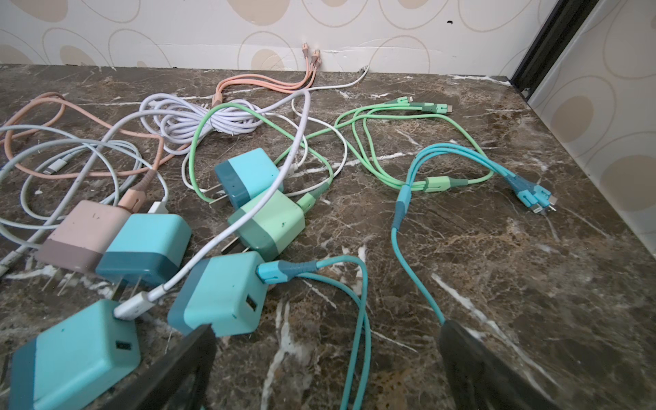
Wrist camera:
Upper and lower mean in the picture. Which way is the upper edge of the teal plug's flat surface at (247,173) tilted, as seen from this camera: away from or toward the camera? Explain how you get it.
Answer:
Normal (right, down, forward): (0.11, -0.56, -0.82)
Result: Away.
